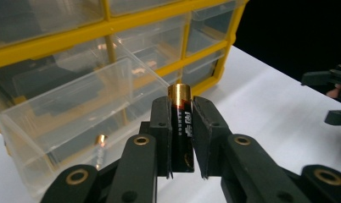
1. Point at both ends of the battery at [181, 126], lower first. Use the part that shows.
[182, 172] and [180, 84]
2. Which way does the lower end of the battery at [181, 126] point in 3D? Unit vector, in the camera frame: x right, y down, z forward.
x=0.01, y=0.93, z=-0.36
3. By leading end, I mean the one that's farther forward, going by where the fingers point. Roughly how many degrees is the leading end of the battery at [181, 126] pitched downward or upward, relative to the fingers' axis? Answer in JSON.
{"direction": "up", "degrees": 50}
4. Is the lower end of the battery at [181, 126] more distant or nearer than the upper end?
Nearer
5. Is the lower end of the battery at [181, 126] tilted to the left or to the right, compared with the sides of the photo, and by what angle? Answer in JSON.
{"direction": "right", "degrees": 2}
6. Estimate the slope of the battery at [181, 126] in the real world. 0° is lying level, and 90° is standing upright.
21 deg
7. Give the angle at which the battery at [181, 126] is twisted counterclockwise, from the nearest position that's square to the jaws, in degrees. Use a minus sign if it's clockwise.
0
